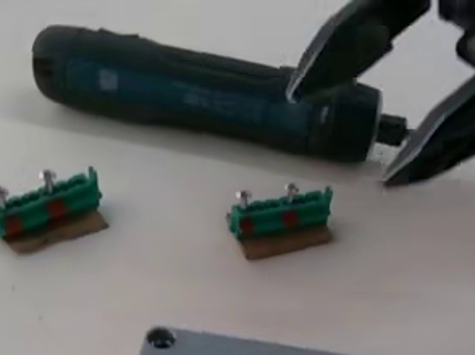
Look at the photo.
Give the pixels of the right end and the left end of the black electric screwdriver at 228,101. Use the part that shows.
405,142 and 32,56
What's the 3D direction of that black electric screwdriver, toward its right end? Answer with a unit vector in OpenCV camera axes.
(0.97, 0.20, -0.16)
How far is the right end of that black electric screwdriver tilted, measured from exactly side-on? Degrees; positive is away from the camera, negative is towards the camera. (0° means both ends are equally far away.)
-12
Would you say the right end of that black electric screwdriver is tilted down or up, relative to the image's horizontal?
Down
